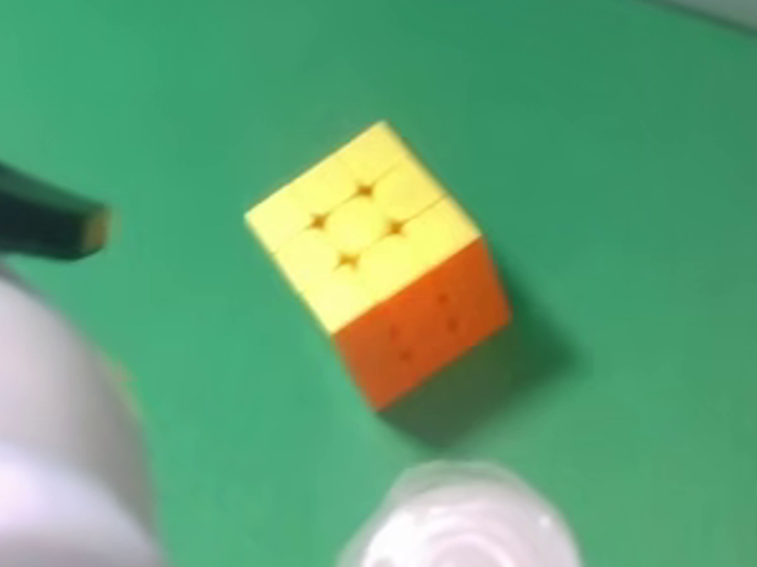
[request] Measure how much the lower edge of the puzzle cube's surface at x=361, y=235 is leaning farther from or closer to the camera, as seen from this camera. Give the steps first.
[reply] Normal (right, down, forward): [-0.20, -0.43, -0.88]
Result: Closer by 28 degrees
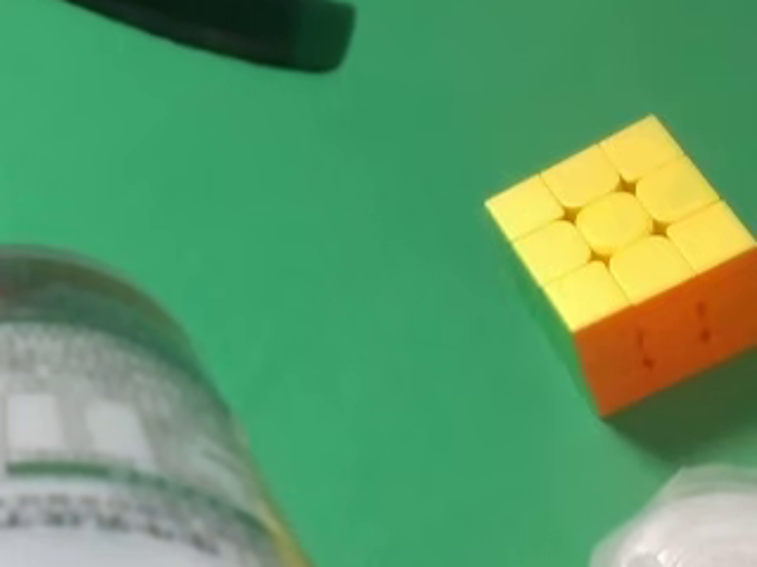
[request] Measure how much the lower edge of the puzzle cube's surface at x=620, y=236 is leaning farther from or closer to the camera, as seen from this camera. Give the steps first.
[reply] Normal (right, down, forward): [-0.24, -0.48, -0.85]
Result: Closer by 30 degrees
